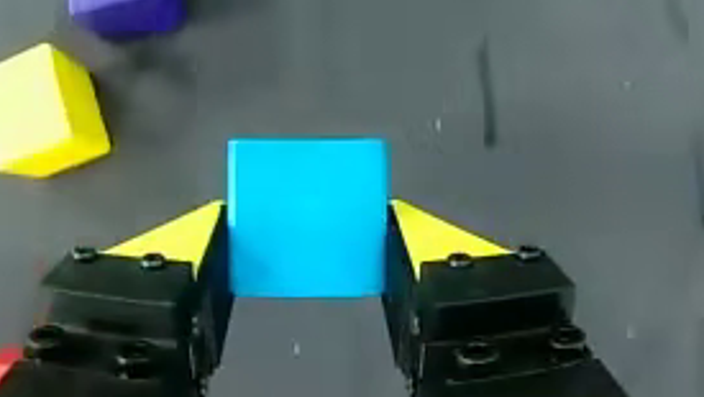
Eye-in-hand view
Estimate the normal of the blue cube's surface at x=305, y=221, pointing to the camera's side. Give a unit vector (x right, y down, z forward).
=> x=0.11, y=-0.07, z=-0.99
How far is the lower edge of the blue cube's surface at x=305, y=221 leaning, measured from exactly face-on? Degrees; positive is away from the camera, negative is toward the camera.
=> -2
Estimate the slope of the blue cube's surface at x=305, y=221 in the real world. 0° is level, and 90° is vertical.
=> 6°
